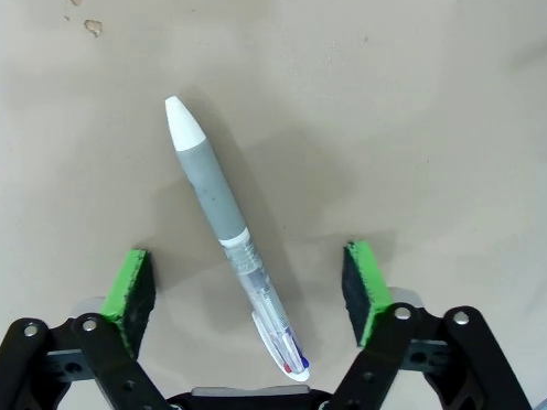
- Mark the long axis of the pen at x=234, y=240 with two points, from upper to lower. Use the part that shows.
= x=171, y=97 and x=301, y=381
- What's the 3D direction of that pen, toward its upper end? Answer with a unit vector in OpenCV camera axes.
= x=-0.31, y=-0.81, z=-0.50
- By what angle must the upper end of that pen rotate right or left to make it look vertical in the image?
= turn it 25 degrees right
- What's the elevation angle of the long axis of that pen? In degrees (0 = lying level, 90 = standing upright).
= 1 degree
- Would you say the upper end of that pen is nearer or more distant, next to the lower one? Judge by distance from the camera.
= nearer
